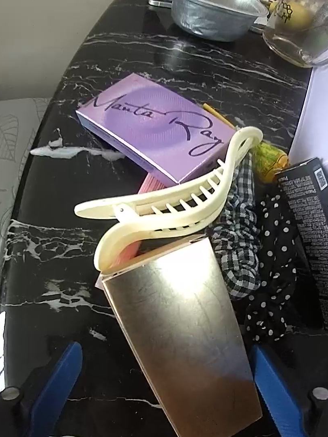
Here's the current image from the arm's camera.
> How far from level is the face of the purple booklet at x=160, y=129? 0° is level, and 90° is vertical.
13 deg
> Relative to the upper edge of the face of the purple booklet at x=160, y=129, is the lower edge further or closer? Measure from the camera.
closer
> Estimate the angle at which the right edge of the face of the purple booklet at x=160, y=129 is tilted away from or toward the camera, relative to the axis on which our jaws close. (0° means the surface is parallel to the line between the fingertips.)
4 deg toward
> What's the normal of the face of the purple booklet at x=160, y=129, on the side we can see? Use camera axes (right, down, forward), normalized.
(-0.05, -0.37, -0.93)
